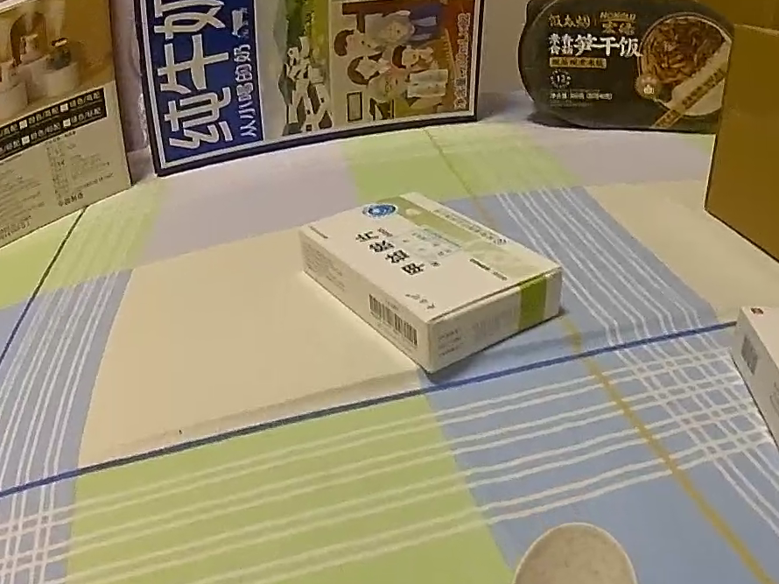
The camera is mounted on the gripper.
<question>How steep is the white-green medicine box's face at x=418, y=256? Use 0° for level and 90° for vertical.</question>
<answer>0 degrees</answer>
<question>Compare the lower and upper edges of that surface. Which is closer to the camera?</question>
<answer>lower</answer>
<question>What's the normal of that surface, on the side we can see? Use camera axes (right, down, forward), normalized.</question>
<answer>(-0.09, -0.86, -0.50)</answer>
